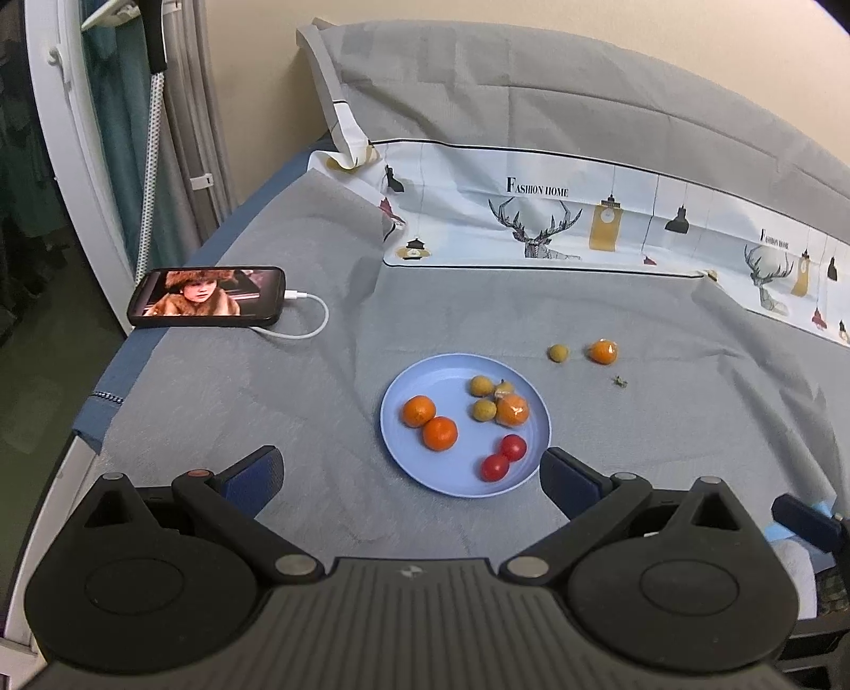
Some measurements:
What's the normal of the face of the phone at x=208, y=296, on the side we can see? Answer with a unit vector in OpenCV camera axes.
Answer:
x=0.21, y=-0.64, z=-0.74
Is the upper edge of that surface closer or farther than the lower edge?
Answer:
Farther
